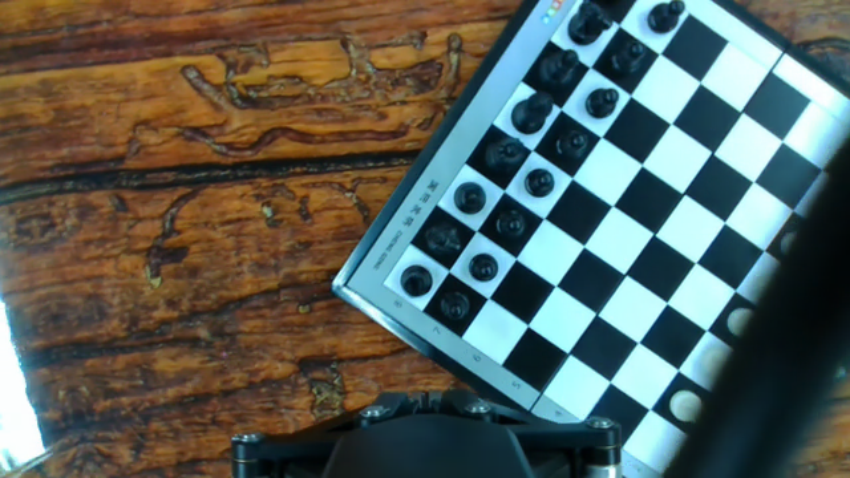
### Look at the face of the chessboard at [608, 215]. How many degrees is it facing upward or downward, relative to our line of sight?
Down by 1°.

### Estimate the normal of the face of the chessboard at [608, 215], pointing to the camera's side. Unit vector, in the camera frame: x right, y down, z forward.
[-0.02, 0.05, -1.00]

